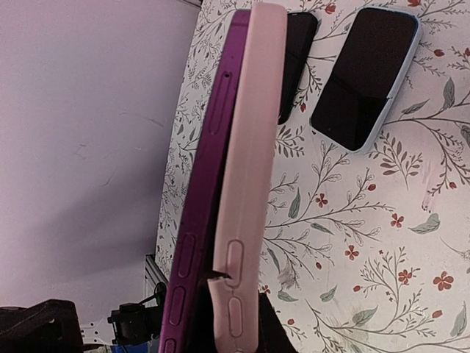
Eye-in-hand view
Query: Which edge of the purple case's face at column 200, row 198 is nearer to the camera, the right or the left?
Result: Right.
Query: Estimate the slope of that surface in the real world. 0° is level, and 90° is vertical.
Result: 40°.
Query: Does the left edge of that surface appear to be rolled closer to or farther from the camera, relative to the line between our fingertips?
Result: Farther.
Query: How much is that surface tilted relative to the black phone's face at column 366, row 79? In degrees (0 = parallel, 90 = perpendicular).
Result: 40°.
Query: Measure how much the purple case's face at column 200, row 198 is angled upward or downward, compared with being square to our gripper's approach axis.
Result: 35° up.
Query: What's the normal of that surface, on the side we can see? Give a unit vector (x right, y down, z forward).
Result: (-0.21, -0.16, -0.96)
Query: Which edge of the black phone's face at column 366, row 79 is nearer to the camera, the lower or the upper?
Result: Lower.
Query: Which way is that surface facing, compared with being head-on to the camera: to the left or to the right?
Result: Left.
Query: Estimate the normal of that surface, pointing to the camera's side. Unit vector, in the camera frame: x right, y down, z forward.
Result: (-0.79, -0.08, -0.61)
